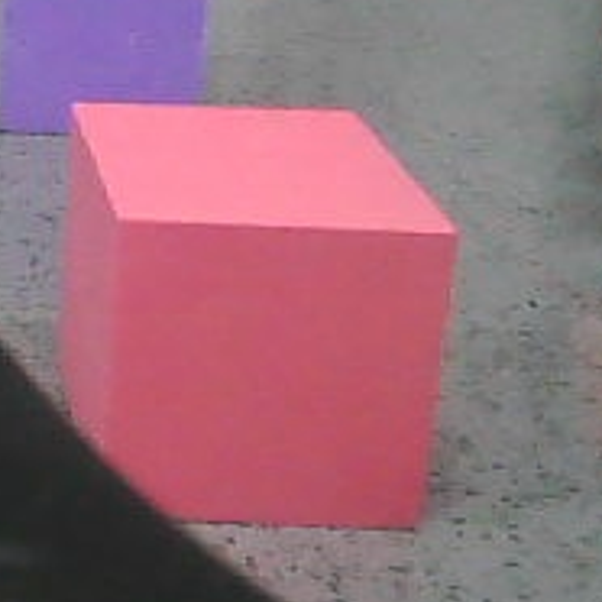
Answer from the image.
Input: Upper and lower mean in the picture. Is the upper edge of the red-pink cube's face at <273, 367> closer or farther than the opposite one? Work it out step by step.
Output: Normal (right, down, forward): [0.20, 0.46, -0.87]
Result: closer
